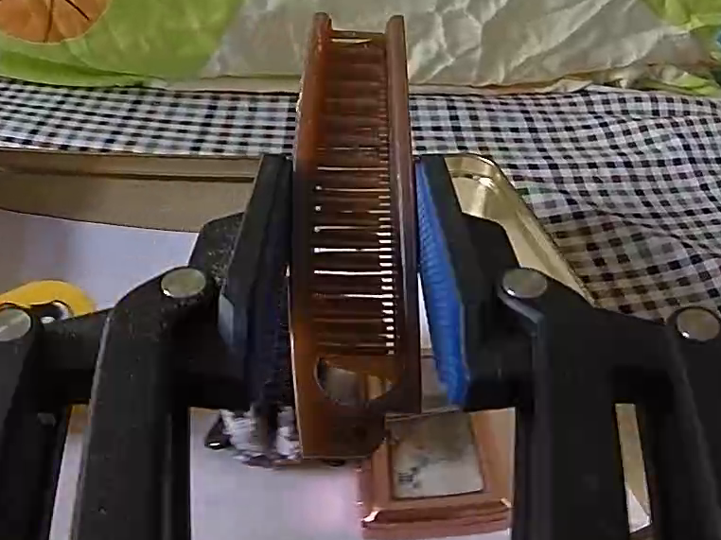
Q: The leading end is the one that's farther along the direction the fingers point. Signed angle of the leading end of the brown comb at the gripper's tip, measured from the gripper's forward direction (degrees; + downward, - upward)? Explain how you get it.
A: Ends: upper <353, 14>; lower <353, 458>
Axis, lower to upper (right, down, forward): [-0.01, -0.96, 0.29]
Fingers: [-0.02, -0.63, 0.77]
Result: -34
